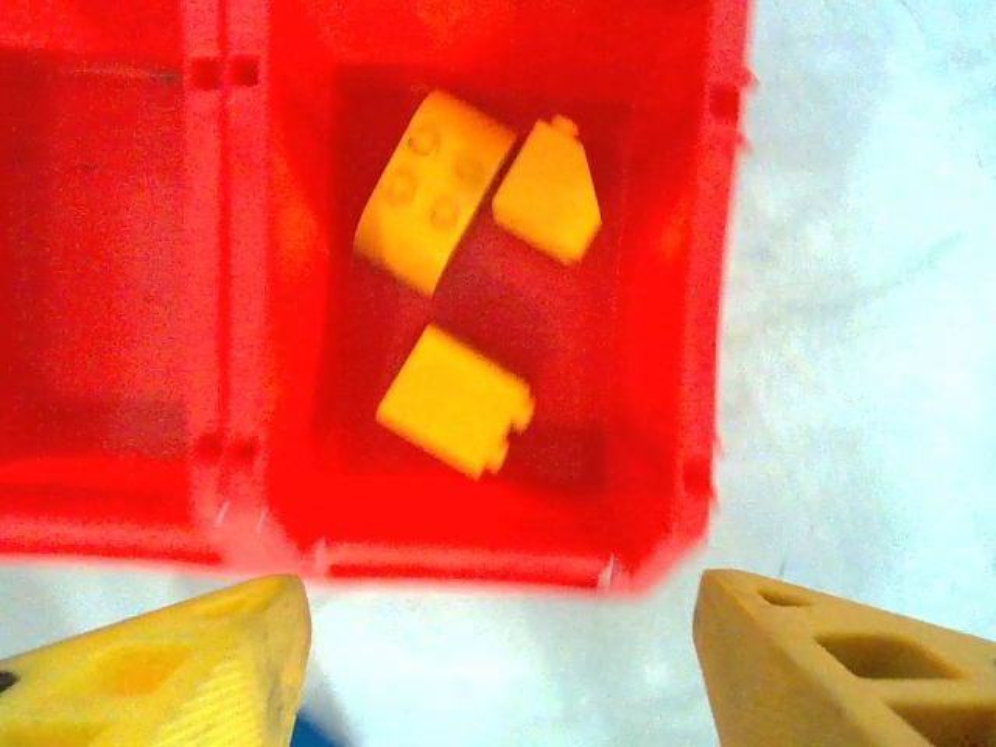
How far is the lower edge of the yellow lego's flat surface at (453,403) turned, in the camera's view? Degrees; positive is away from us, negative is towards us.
8
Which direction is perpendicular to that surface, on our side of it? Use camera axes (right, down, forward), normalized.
(0.03, 0.09, -1.00)
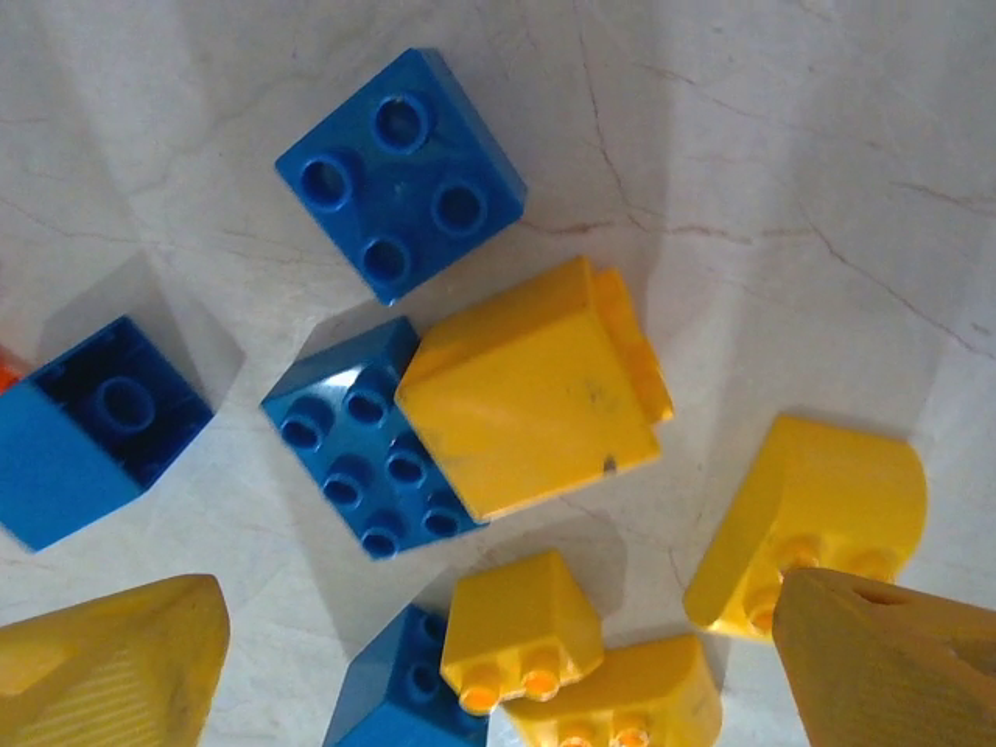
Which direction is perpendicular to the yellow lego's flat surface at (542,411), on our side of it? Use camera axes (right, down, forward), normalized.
(-0.12, 0.44, -0.89)
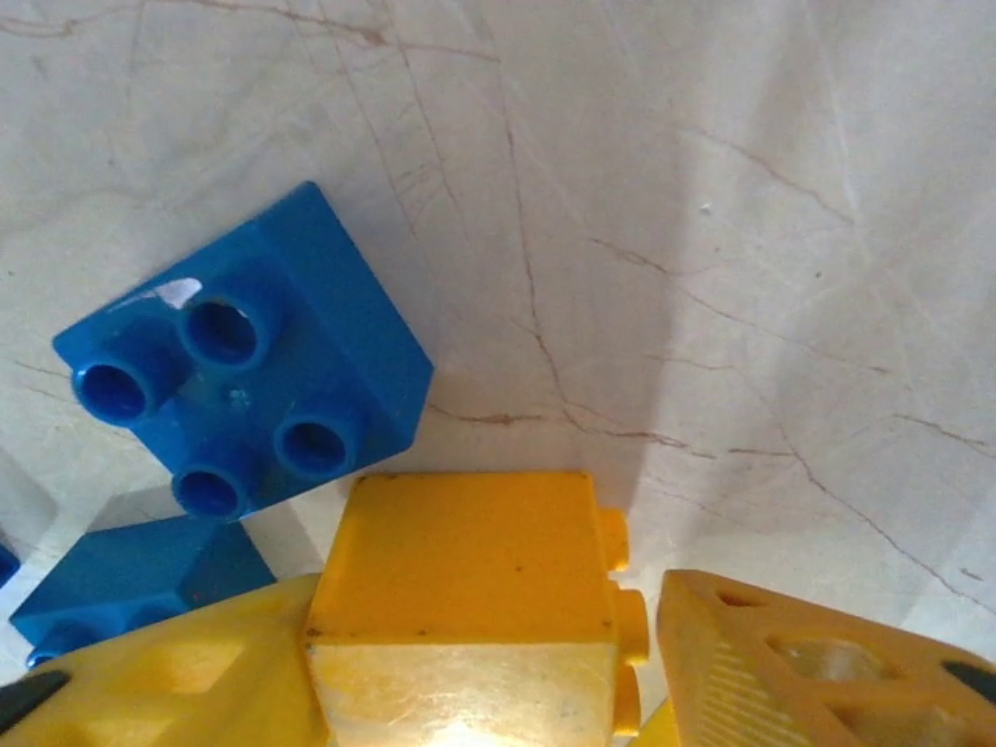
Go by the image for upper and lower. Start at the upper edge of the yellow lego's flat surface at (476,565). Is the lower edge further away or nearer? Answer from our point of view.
nearer
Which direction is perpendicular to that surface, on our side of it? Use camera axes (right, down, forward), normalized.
(-0.06, -0.87, -0.49)
